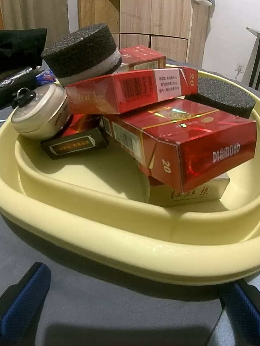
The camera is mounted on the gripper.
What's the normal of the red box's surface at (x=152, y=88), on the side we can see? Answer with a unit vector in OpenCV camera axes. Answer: (0.68, 0.24, -0.69)
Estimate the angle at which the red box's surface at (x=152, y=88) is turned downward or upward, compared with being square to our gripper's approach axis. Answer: 14° downward.
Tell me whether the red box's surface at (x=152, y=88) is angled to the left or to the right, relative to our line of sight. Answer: To the right.
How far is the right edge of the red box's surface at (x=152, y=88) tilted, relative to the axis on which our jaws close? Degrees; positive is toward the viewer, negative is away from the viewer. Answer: -43
